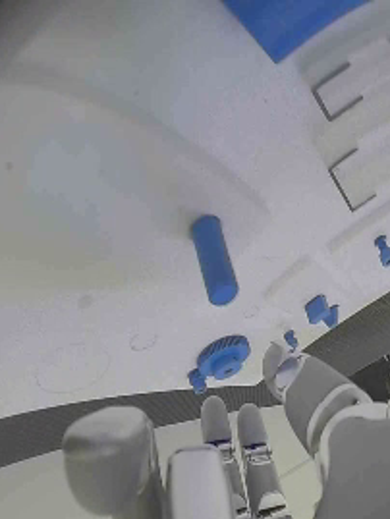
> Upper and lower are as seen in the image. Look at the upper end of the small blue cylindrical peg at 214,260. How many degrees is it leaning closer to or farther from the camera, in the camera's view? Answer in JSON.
{"direction": "farther", "degrees": 42}
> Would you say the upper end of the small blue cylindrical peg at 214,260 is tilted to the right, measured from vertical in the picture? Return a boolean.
False
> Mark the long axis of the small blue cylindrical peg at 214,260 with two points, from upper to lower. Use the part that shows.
202,216 and 226,303
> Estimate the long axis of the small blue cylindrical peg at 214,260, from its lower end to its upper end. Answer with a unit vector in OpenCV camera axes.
[-0.22, -0.70, 0.67]
